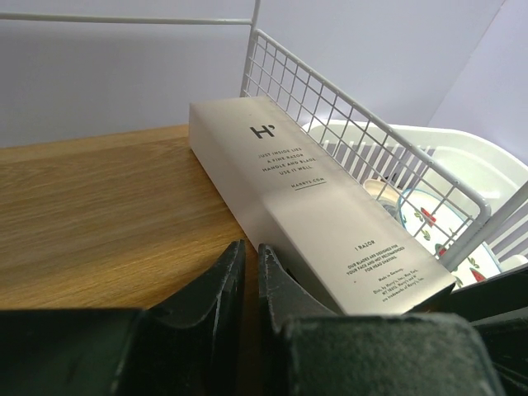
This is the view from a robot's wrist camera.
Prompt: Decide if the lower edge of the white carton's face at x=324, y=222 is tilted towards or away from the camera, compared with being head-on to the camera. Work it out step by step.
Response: Normal (right, down, forward): [0.13, -0.72, -0.68]
Result: Towards the camera

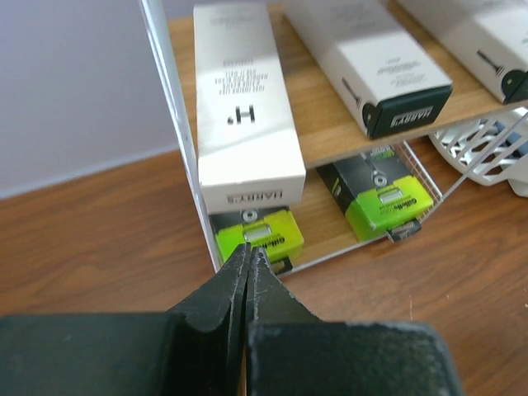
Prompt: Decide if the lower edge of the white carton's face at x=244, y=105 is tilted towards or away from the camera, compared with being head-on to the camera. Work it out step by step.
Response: Normal (right, down, forward): [0.02, -0.51, -0.86]
Result: Towards the camera

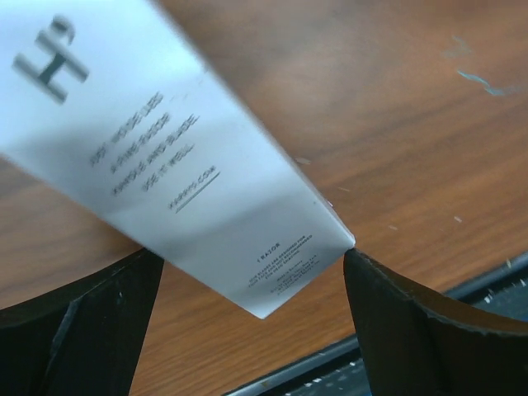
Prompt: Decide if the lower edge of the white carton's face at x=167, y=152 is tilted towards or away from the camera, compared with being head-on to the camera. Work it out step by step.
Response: Normal (right, down, forward): [0.26, 0.49, -0.83]
Result: Away from the camera

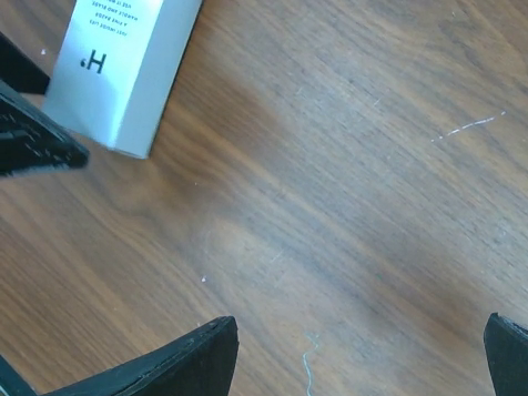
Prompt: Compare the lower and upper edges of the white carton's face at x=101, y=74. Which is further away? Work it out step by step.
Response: Normal (right, down, forward): [-0.32, -0.13, -0.94]
Result: The upper edge

